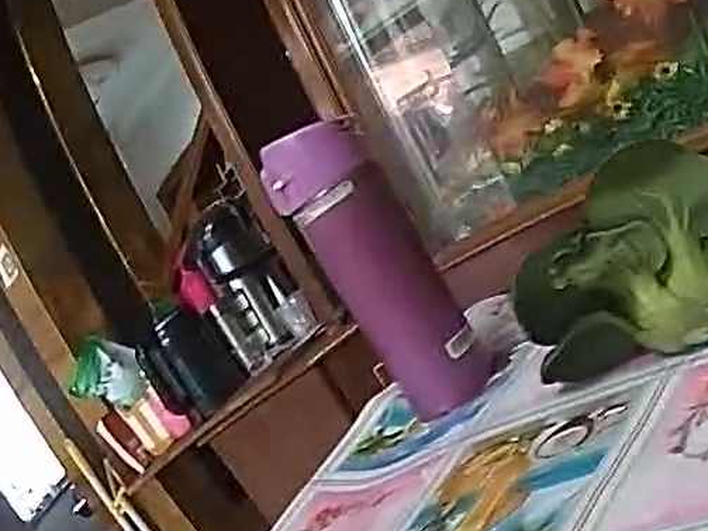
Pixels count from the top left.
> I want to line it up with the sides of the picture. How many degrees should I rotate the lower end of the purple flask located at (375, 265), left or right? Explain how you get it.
Ends: lower (464, 405); upper (294, 125)
Result: Turn it left by 31°.
